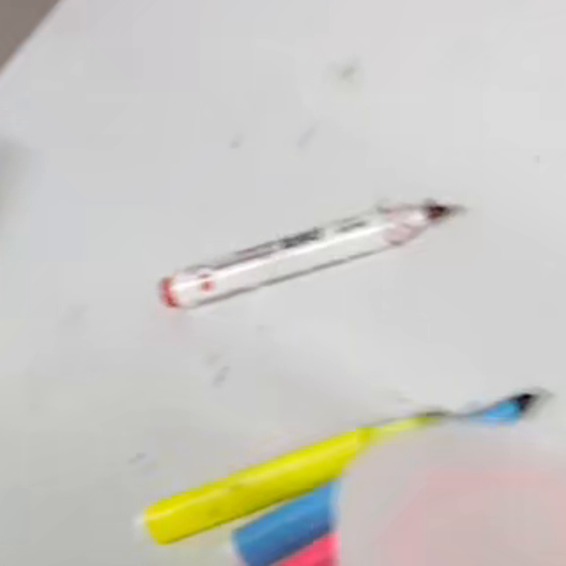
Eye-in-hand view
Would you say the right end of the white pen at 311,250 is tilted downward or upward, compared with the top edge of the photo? up
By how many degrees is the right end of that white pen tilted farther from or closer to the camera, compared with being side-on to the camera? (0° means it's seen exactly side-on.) closer by 22°
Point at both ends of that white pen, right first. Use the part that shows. 455,206 and 162,296
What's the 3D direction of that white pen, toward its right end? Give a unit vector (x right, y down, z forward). (0.88, -0.25, -0.40)
